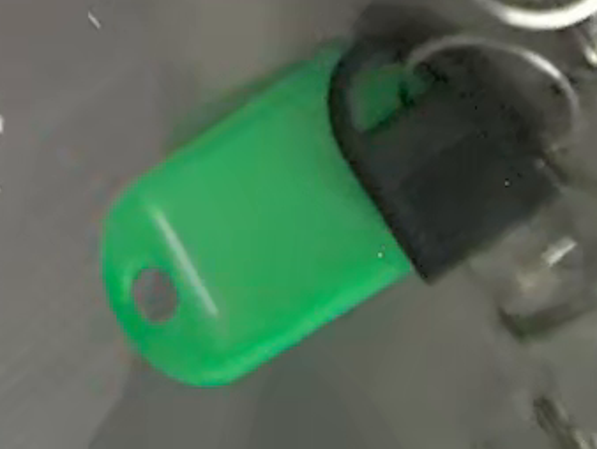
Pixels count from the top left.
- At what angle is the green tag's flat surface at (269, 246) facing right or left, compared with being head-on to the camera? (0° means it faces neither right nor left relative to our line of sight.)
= 9° left
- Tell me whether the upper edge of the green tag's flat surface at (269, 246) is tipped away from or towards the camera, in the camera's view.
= Towards
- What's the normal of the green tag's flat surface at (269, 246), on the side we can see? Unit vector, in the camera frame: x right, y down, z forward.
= x=-0.13, y=0.30, z=-0.95
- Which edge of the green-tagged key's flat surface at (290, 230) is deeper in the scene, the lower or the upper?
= Lower
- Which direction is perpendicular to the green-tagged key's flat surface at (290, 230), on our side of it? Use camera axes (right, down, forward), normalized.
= x=-0.12, y=0.30, z=-0.95
